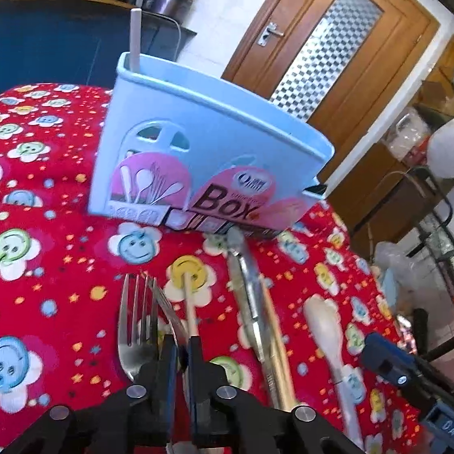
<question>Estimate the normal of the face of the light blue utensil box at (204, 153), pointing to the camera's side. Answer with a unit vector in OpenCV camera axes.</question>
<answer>[0.20, 0.75, -0.62]</answer>
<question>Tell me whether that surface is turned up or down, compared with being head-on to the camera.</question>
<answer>down</answer>
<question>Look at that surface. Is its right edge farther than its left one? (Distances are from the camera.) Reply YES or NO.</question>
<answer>YES</answer>
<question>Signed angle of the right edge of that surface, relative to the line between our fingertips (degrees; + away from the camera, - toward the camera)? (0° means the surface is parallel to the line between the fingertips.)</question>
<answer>6</answer>
